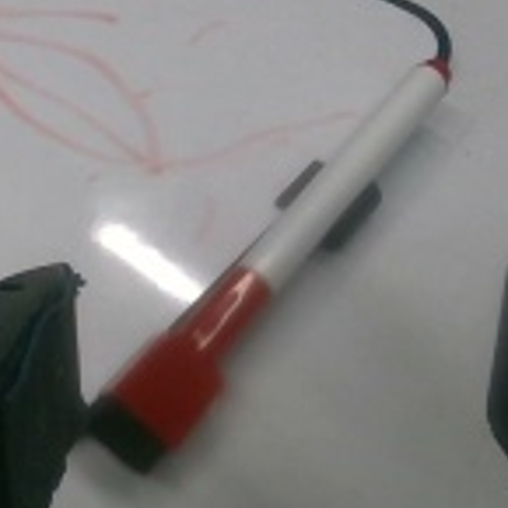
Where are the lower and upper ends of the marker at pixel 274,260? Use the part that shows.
111,452 and 445,59

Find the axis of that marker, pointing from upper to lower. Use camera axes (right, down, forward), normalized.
[-0.58, 0.66, -0.48]

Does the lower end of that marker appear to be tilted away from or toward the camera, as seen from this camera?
toward the camera

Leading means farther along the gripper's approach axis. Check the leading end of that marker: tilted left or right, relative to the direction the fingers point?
right

